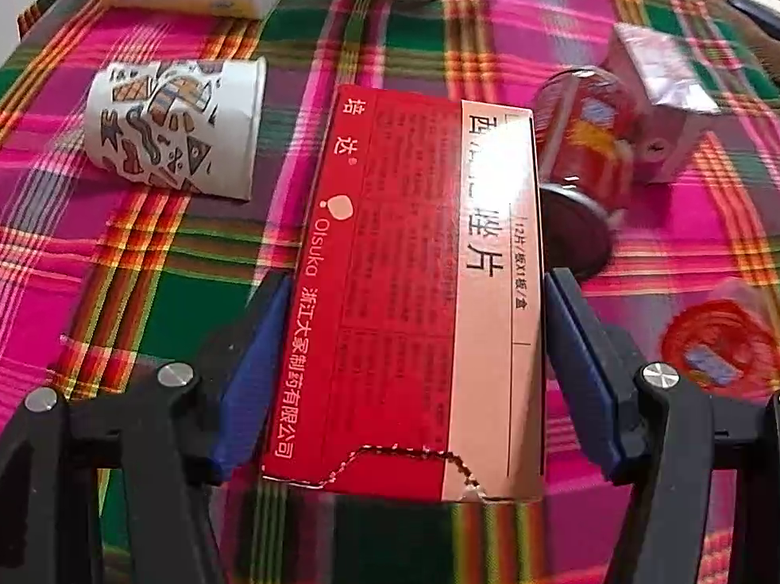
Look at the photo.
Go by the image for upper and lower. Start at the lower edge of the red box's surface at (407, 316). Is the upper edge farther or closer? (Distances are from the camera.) Farther
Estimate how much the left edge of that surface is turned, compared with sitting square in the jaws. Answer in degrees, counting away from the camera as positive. -5
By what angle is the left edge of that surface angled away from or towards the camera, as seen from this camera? 5° towards
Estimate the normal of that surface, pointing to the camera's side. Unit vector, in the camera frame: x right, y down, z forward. (0.05, -0.35, -0.94)
